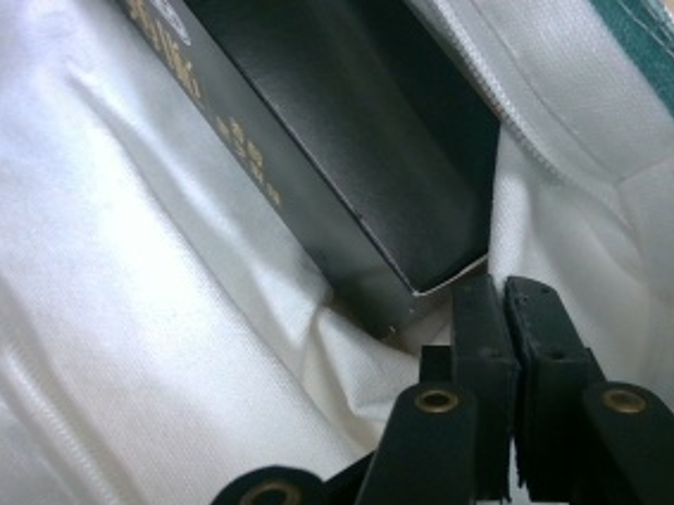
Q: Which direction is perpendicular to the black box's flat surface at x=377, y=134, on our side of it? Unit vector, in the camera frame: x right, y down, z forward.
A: [0.02, -0.24, -0.97]
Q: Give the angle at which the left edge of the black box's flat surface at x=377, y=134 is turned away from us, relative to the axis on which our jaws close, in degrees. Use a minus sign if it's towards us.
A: -13
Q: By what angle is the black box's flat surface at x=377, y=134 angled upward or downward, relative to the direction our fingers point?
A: 28 degrees up.
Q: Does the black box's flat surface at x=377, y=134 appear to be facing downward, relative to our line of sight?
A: No.
